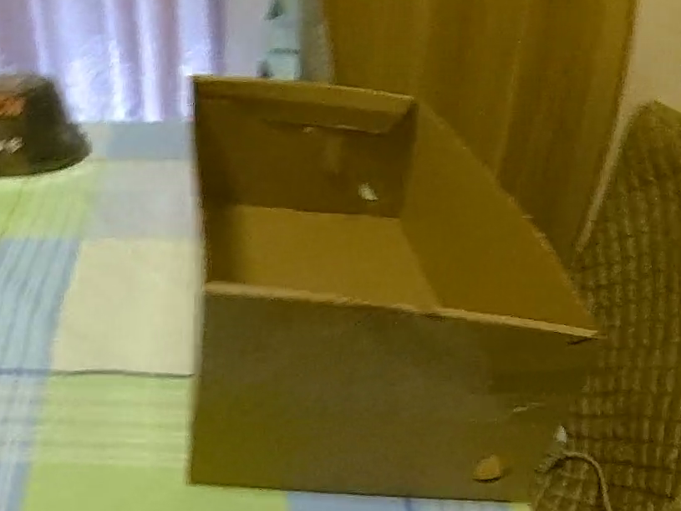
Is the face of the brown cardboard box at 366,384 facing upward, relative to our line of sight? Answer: No.
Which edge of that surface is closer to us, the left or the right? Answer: Left.
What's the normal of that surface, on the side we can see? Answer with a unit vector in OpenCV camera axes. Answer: [0.17, 0.52, -0.84]
